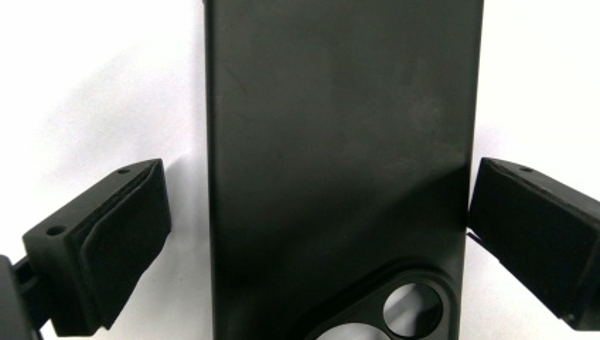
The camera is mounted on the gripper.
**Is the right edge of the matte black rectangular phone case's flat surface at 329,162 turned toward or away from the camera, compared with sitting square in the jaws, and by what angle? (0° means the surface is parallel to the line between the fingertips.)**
away by 4°

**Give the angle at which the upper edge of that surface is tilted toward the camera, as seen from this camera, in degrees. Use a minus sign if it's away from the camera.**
5

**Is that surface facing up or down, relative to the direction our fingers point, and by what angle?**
up by 11°

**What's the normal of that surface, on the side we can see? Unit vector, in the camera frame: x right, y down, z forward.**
[0.06, 0.11, -0.99]

